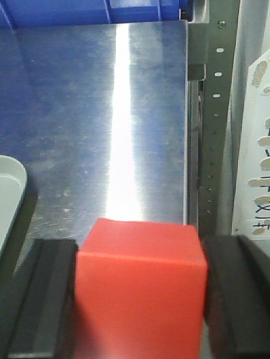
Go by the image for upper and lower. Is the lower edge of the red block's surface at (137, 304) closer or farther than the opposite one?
Farther.
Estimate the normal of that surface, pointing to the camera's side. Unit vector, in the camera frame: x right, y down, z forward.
x=-0.02, y=0.20, z=-0.98
